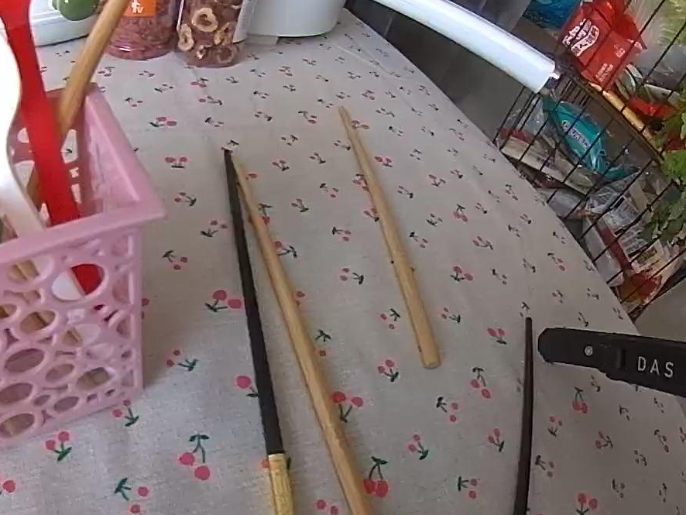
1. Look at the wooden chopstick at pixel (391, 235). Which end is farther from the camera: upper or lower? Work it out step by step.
Ends: upper (341, 106); lower (433, 368)
Axis, lower to upper (right, down, forward): (-0.18, -0.75, 0.64)
Result: upper
